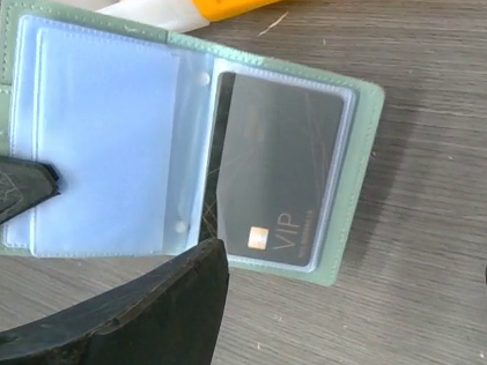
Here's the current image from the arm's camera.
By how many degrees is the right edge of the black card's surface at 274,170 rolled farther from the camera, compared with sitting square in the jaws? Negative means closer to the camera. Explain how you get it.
Normal (right, down, forward): (-0.11, 0.27, -0.96)
Line between the fingertips: (0.97, 0.00, -0.24)
Result: 7

